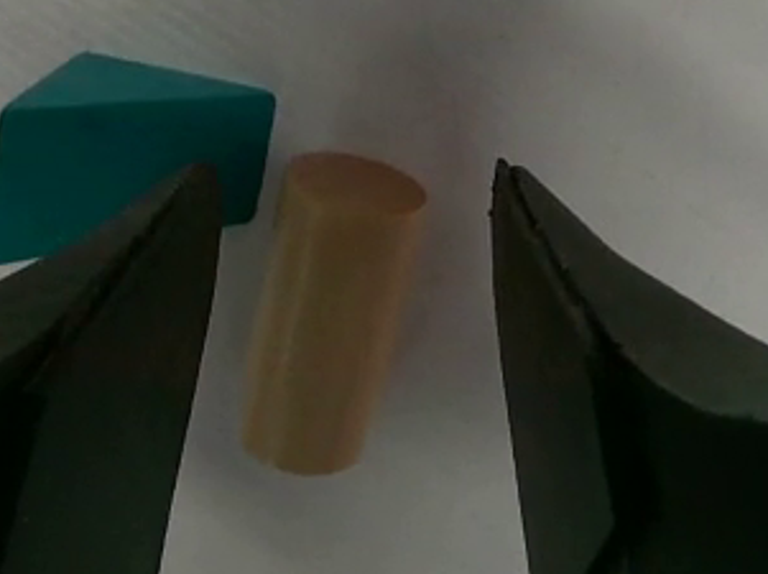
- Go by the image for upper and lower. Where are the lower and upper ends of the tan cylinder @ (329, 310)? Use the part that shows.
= (296, 473) and (360, 157)
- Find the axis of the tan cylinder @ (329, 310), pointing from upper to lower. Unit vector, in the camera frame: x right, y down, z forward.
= (-0.19, 0.87, 0.45)
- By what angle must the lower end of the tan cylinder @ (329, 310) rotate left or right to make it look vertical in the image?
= Turn it 12° right.
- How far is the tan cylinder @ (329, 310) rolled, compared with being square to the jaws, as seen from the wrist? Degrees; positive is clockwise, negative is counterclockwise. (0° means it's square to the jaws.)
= 13
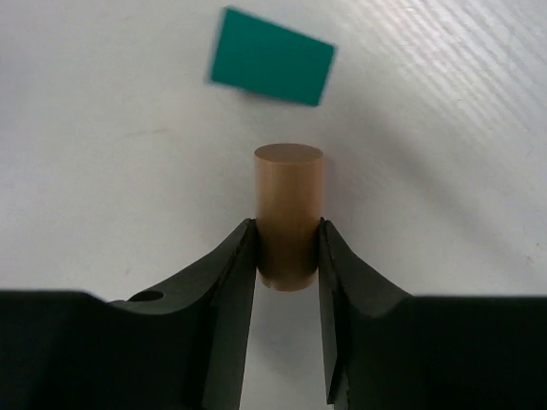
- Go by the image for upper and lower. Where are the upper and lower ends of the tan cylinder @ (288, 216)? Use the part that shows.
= (290, 144) and (285, 290)
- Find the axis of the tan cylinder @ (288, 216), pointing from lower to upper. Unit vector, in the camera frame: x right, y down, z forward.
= (0.01, -0.92, -0.39)
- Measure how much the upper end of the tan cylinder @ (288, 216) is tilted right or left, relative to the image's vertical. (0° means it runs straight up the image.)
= 2° right.
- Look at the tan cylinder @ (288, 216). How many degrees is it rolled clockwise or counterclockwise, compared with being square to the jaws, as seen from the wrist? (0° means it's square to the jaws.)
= 2° clockwise.
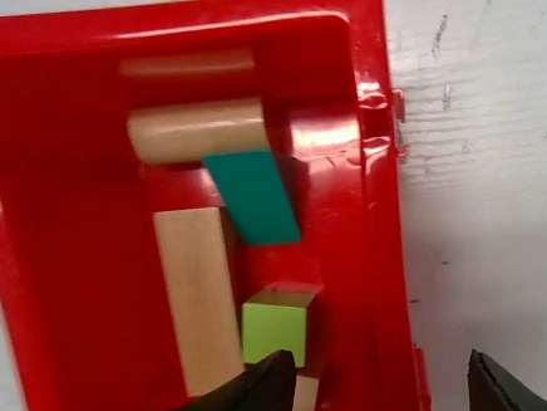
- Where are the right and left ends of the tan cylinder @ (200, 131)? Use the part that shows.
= (264, 119) and (132, 144)
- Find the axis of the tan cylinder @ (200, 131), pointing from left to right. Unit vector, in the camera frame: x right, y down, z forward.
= (0.95, -0.19, -0.26)
